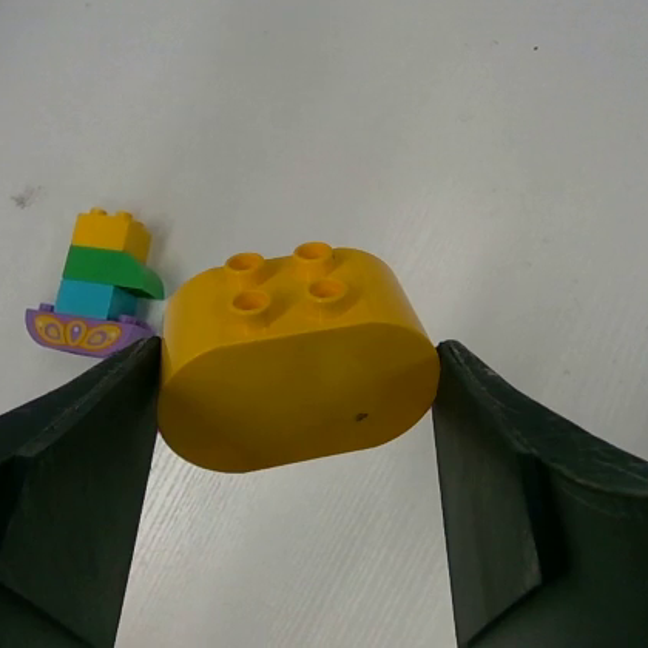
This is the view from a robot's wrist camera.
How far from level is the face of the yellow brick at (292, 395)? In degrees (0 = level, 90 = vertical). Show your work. Normal (right, down, forward): (0.19, 0.62, -0.76)
Up: (-0.11, -0.18, -0.98)
Result: 52°.
